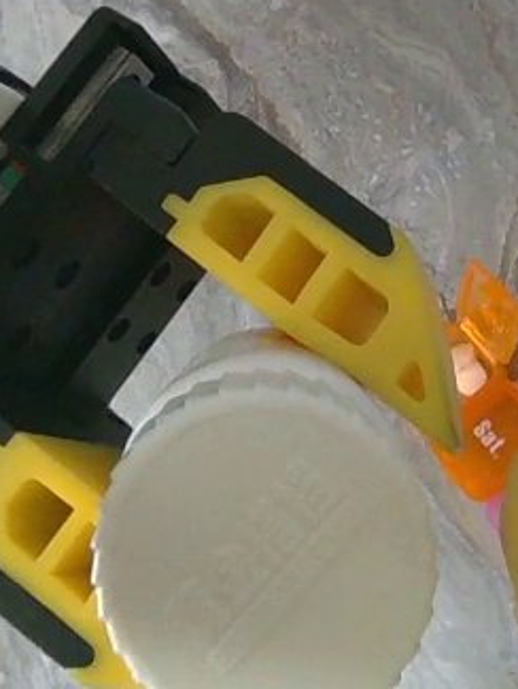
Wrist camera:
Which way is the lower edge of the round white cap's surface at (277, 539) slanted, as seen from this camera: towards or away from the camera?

away from the camera

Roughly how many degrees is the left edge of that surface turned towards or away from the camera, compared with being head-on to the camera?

1 deg away from the camera

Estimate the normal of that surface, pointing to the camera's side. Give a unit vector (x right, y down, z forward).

[-0.04, 0.09, -1.00]

